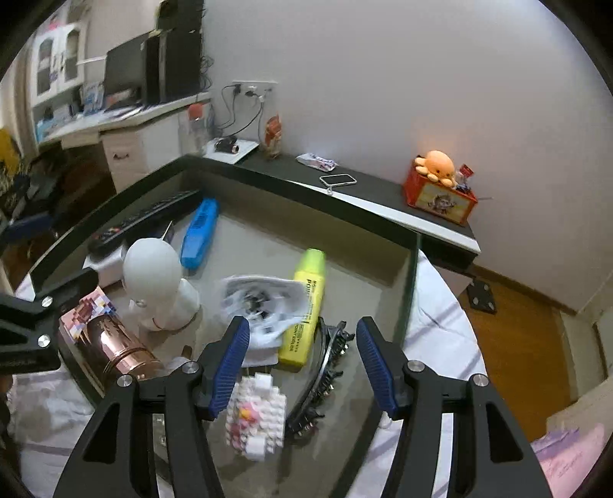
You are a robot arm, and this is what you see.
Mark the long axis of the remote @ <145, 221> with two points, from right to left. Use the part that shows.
<203, 195> and <89, 252>
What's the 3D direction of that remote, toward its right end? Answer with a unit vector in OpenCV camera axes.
(0.41, -0.43, 0.80)
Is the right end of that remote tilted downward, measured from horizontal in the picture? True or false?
false
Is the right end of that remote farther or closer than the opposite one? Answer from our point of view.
farther
